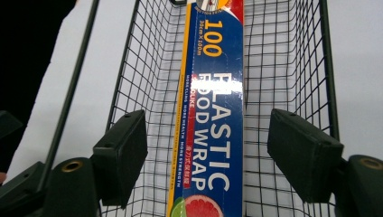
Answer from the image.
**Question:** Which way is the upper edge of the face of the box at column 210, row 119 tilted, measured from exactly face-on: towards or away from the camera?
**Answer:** Away from the camera

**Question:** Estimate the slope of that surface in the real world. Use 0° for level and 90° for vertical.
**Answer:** 2 degrees

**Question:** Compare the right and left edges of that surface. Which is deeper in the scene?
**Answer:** The left edge

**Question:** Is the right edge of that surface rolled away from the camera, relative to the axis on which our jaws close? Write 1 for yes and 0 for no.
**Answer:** 0

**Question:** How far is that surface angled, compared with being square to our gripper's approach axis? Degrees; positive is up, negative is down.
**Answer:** 35

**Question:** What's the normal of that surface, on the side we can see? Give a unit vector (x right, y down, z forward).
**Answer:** x=-0.26, y=-0.28, z=-0.92

